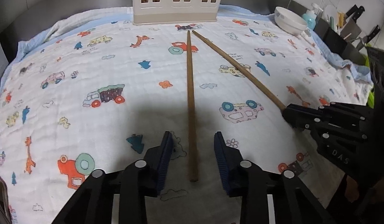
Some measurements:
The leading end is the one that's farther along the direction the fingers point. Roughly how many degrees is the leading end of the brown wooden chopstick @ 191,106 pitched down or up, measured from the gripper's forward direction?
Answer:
37 degrees up.
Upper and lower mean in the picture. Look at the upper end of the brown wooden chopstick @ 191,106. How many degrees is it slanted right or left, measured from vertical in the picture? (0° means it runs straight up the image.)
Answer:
2 degrees left.
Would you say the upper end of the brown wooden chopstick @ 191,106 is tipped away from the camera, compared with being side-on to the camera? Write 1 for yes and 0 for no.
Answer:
1
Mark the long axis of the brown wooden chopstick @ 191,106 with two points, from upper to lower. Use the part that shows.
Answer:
188,30 and 194,181
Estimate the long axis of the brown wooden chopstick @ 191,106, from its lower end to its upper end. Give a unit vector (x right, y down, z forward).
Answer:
(-0.03, -0.85, 0.53)
